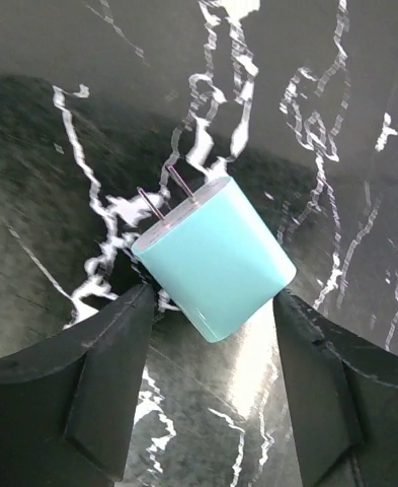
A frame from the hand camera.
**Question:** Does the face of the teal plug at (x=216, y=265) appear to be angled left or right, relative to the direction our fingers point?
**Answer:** right

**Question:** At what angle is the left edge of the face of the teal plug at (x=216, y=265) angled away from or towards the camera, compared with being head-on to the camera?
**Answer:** towards by 9°

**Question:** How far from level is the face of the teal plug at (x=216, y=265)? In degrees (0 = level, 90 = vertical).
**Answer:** 11°

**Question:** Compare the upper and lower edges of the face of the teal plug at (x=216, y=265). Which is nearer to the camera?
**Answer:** upper

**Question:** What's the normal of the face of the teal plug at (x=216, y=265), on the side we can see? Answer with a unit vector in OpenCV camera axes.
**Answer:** [0.10, 0.25, -0.96]

